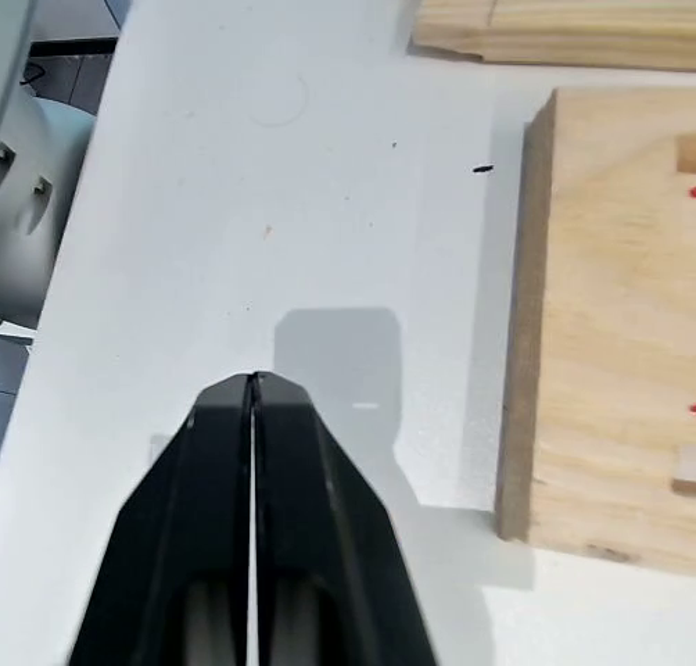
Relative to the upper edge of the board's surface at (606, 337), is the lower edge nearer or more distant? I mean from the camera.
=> Nearer.
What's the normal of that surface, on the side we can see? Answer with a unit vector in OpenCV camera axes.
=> [-0.03, -0.26, -0.97]
